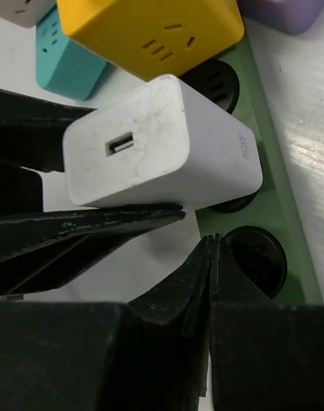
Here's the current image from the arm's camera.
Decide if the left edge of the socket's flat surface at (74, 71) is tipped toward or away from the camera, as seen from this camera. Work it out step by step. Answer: Normal (right, down, forward): [0.35, 0.75, -0.56]
Result: Toward
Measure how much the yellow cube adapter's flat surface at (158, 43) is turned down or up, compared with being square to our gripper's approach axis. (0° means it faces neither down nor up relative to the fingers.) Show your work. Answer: Normal (right, down, forward): [0.19, 0.95, -0.24]
Fingers: [0.13, -0.77, 0.62]
Result: Down by 28°
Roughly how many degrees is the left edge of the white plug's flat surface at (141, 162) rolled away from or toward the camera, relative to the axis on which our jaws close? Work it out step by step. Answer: Normal (right, down, forward): [-0.59, -0.06, -0.80]
Line between the fingertips: [0.98, 0.00, -0.20]
Result: Away by 25°
